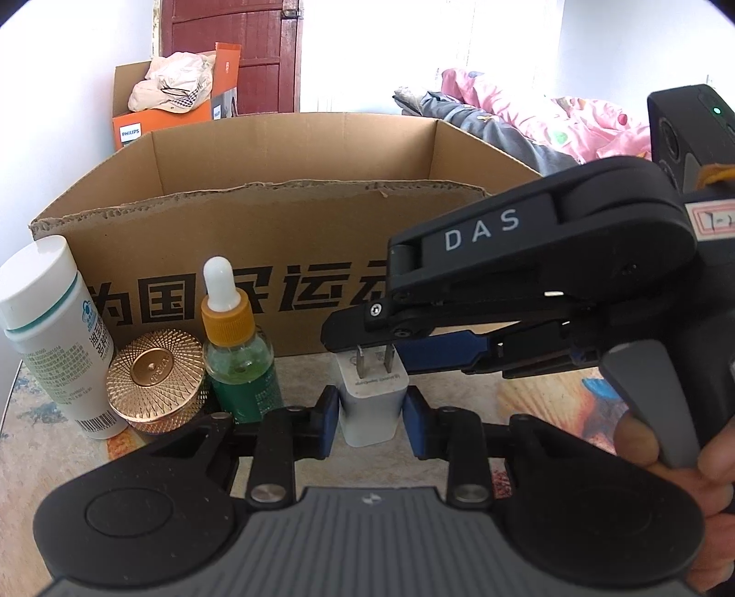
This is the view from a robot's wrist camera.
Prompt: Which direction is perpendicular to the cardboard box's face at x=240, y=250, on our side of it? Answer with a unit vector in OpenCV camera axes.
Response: x=0.21, y=0.64, z=-0.74

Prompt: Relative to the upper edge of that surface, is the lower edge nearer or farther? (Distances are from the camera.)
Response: farther

